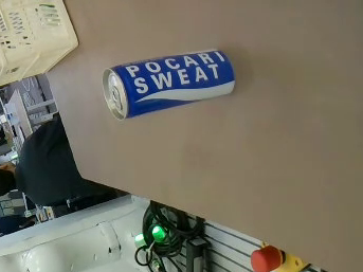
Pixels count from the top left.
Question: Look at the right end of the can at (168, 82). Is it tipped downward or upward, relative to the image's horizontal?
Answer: upward

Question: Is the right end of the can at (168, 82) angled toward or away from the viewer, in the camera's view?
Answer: away from the viewer

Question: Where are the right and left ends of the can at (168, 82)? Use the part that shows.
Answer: (233, 70) and (104, 97)

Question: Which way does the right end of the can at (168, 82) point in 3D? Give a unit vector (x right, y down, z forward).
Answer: x=0.84, y=-0.25, z=0.48

